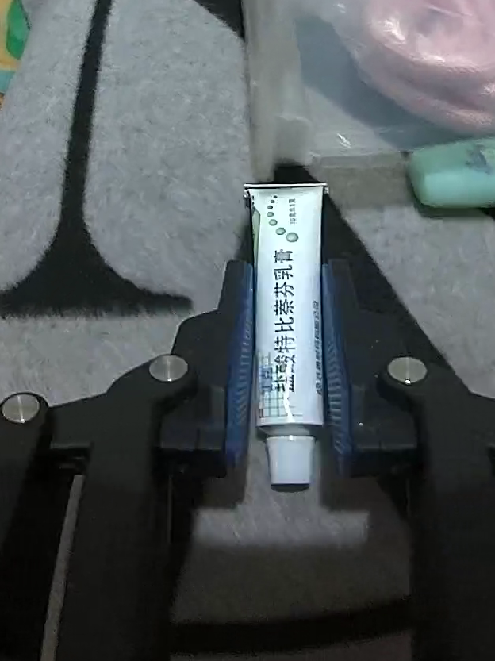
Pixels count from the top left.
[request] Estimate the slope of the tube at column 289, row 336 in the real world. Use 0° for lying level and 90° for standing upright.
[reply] 6°
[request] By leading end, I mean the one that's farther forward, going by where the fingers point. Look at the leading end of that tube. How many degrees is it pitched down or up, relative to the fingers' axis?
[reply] up by 42°
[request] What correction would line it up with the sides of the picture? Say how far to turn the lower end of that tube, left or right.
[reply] 0°
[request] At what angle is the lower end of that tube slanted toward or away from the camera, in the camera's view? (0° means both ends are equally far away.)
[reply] toward by 12°
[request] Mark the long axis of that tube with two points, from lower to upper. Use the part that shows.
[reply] column 290, row 487 and column 289, row 183
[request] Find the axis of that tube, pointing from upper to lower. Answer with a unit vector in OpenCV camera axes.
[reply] x=-0.03, y=0.98, z=-0.21
